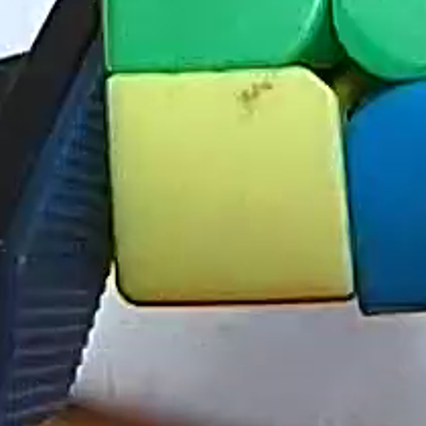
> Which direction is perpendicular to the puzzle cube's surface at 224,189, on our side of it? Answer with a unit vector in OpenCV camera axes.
(-0.22, 0.15, -0.96)
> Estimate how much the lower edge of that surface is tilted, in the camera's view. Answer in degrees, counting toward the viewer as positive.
-8
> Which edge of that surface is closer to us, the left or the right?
Right.
